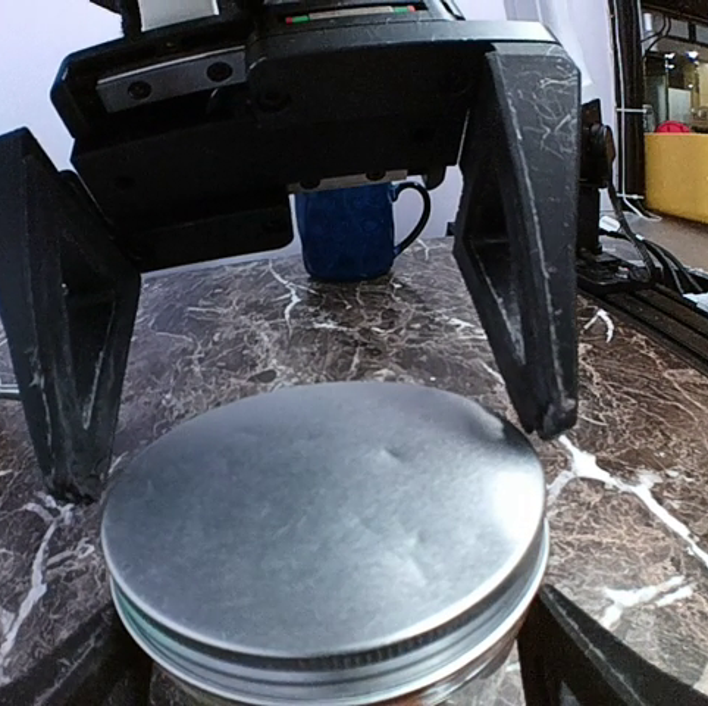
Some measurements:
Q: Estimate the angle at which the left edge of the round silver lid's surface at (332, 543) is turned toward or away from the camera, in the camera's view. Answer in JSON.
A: {"direction": "away", "degrees": 7}
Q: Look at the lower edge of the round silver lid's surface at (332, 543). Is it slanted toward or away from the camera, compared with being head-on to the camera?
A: Toward.
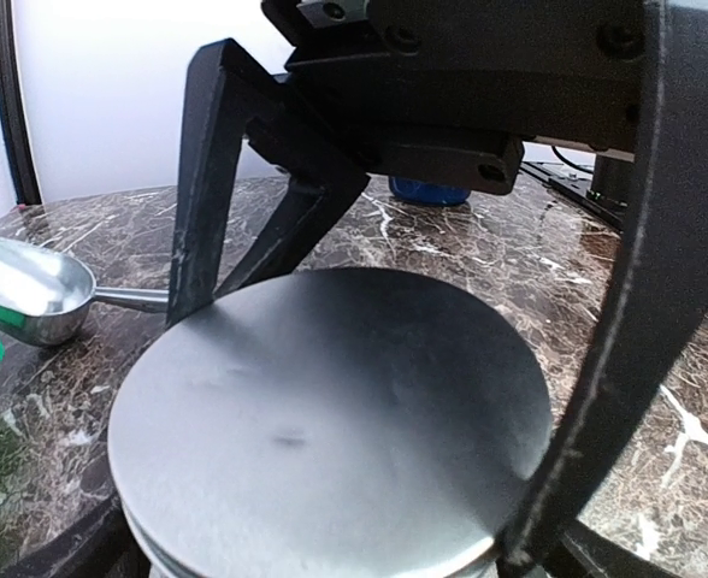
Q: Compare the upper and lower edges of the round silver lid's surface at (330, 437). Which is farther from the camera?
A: Upper.
